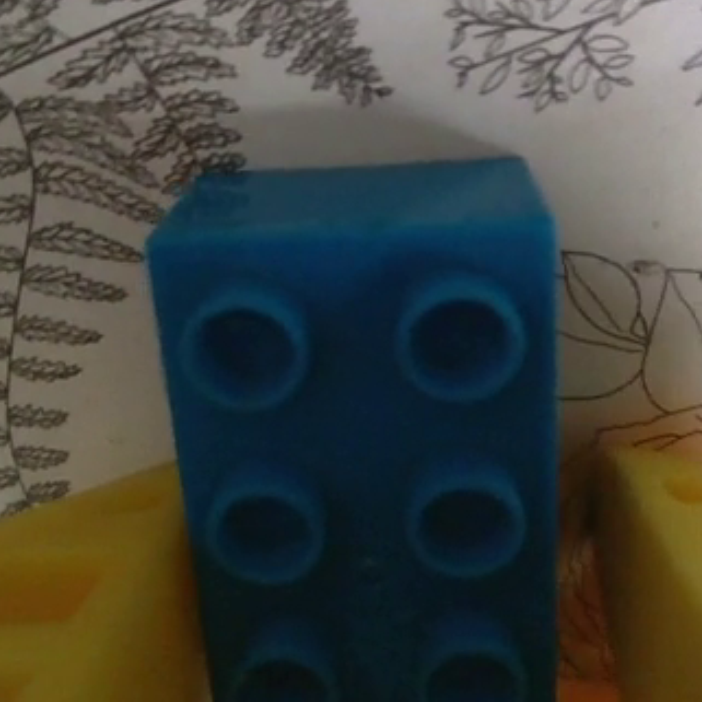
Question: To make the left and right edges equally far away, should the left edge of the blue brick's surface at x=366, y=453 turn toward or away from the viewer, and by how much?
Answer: Turn it 2 deg toward the viewer

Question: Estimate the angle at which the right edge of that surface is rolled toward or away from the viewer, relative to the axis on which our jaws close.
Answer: 0 deg

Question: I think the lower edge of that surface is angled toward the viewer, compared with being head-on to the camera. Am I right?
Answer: No

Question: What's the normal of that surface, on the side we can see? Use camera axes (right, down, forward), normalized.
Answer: (-0.05, 0.47, -0.88)

